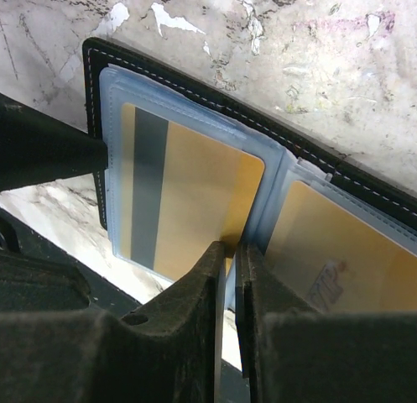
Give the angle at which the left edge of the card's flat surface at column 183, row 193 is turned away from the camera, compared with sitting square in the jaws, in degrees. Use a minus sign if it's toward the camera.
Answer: 25
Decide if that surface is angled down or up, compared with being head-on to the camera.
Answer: down
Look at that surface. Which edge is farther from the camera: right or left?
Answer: the left edge
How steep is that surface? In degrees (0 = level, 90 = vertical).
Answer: 5°
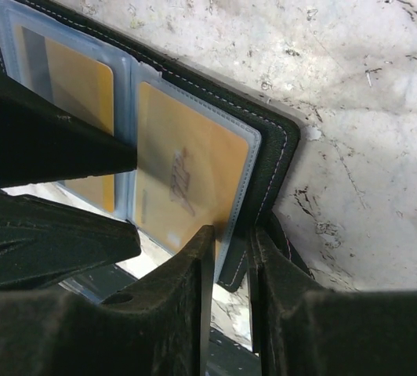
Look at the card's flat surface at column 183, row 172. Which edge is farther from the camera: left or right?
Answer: the left edge
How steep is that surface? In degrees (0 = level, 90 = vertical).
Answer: 4°
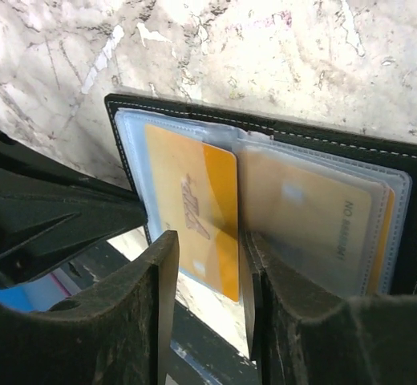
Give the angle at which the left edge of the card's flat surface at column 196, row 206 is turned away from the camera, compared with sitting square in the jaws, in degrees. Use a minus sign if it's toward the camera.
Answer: 40
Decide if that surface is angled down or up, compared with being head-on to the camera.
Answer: down
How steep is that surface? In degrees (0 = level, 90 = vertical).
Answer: 1°
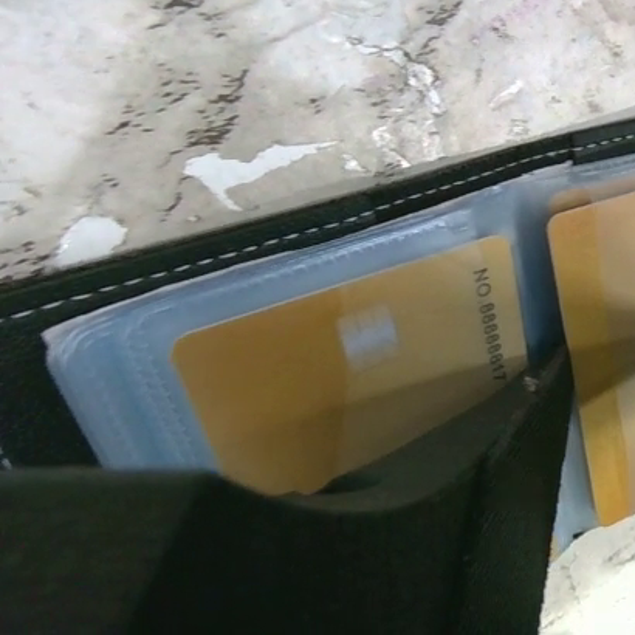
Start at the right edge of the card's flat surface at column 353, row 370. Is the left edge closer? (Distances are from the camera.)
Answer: yes
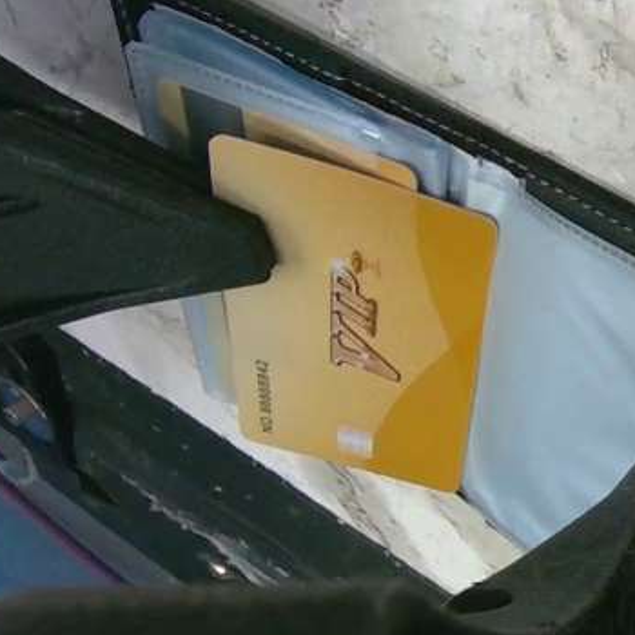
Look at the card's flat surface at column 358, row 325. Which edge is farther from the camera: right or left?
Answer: the left edge
